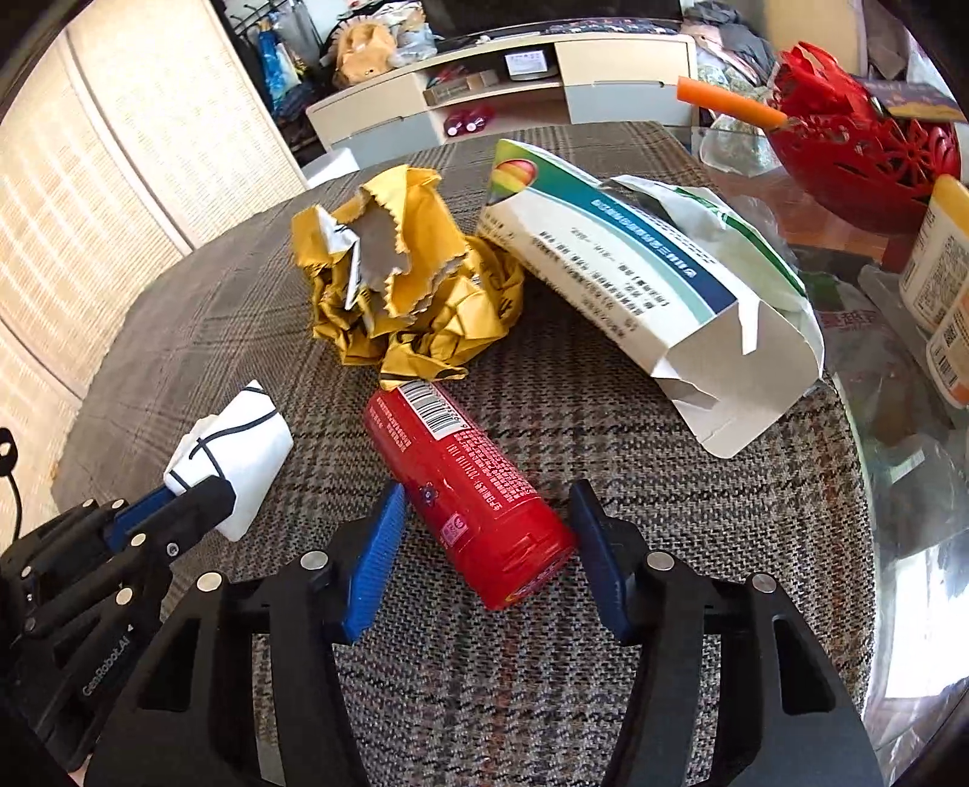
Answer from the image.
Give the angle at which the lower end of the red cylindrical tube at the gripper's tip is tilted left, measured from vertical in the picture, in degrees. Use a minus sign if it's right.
-39

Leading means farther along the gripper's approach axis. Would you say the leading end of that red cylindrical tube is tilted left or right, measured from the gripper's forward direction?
Left

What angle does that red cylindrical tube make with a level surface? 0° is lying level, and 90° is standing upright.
1 degree

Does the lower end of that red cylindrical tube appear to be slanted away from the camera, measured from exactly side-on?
No

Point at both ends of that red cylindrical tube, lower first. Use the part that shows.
(545, 582) and (387, 384)

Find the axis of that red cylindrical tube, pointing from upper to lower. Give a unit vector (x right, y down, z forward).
x=0.59, y=0.59, z=-0.56

